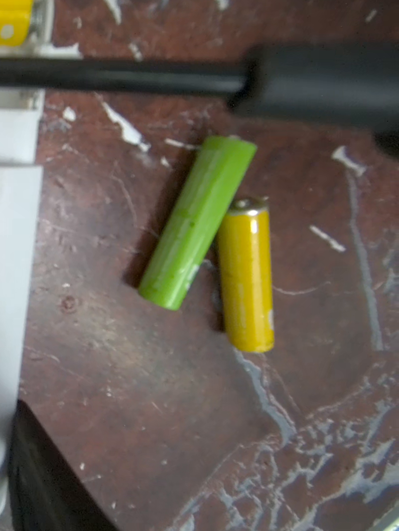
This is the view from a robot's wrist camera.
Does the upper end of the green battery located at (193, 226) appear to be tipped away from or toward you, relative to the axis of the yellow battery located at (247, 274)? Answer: Away.
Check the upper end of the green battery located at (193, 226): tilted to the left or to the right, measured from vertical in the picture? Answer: Right.
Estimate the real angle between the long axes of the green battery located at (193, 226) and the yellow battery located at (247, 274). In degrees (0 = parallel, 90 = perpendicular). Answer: 36 degrees.
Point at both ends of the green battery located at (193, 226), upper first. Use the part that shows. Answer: (239, 139) and (154, 303)
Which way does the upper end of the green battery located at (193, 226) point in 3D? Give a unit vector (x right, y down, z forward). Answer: [0.42, -0.90, -0.08]
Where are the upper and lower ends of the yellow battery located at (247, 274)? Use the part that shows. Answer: (243, 198) and (251, 352)
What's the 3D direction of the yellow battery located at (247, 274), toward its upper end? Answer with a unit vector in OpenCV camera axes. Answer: [-0.05, -0.87, -0.49]
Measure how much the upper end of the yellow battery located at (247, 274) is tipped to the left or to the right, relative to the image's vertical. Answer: 3 degrees left.
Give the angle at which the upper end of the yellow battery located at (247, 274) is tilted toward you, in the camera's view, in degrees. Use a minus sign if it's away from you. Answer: 31
